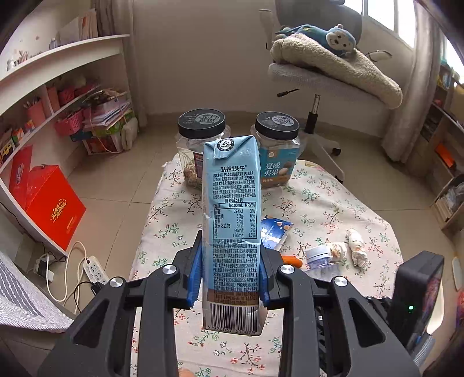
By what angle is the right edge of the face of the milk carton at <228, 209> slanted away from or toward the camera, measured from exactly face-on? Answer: 10 degrees toward
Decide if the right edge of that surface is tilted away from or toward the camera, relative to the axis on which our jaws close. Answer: toward
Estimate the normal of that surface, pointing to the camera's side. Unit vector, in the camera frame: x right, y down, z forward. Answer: (-0.15, -0.24, -0.96)
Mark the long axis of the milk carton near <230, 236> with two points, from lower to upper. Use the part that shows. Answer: <229, 335> and <231, 135>
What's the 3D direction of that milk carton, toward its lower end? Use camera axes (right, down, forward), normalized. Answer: (-0.01, 0.97, -0.25)
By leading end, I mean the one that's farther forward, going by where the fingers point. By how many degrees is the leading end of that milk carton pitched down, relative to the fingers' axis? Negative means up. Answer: -61
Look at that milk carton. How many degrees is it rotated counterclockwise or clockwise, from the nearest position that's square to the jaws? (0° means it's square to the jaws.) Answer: 1 degree clockwise
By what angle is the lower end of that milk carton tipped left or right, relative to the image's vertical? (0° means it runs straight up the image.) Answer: 1 degree left
